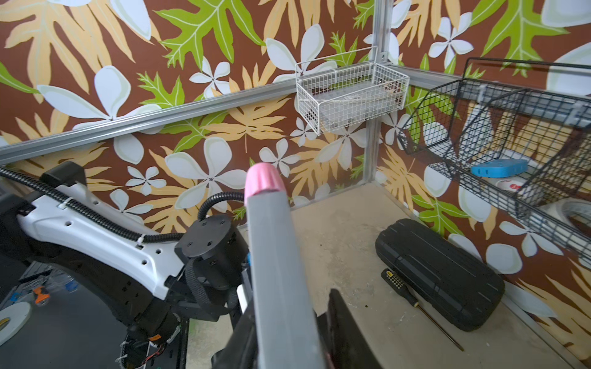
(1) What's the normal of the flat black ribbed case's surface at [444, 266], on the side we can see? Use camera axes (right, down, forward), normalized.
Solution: x=-0.13, y=-0.79, z=-0.60
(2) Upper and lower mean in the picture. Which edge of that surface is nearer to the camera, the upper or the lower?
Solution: The lower edge.
